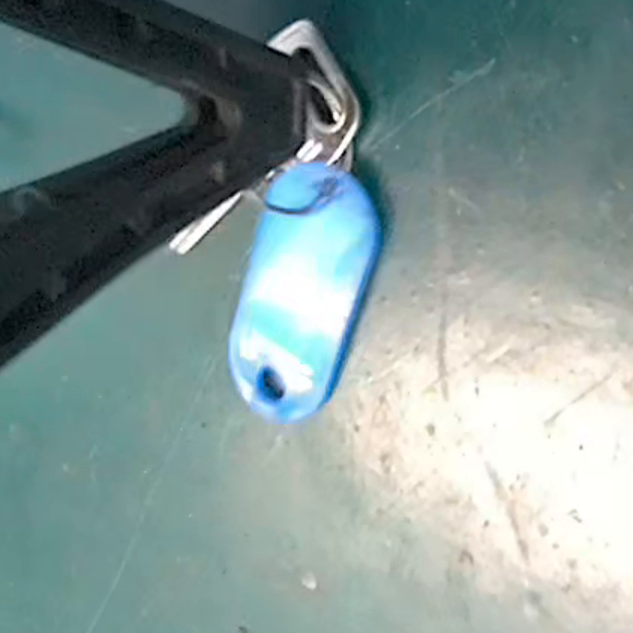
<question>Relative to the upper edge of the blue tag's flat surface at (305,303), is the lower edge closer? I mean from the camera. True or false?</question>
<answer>False</answer>
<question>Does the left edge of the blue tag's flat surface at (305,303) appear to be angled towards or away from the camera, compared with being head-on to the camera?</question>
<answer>Away</answer>
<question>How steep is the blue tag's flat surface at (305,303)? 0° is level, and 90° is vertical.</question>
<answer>3°</answer>
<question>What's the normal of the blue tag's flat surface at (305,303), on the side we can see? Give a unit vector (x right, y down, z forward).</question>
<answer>x=-0.56, y=0.28, z=-0.78</answer>
